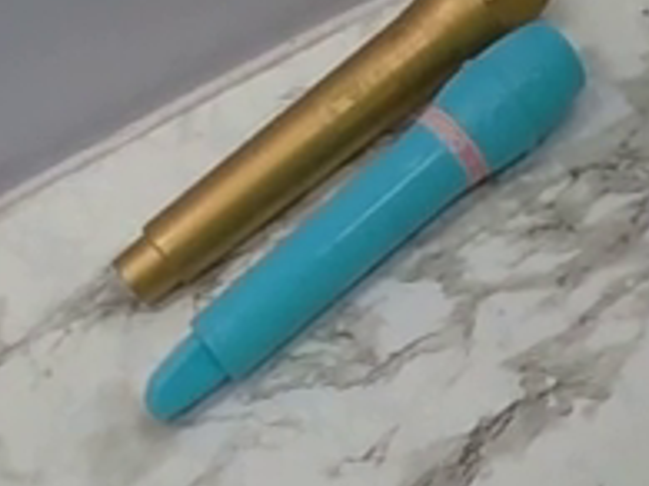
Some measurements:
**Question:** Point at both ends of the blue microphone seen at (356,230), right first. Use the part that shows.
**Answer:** (570,44) and (149,411)

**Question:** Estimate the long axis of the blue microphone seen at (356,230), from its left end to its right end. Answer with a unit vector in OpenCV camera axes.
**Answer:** [0.76, -0.65, 0.08]

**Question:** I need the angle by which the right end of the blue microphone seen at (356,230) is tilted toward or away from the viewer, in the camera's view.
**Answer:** 6° away from the viewer

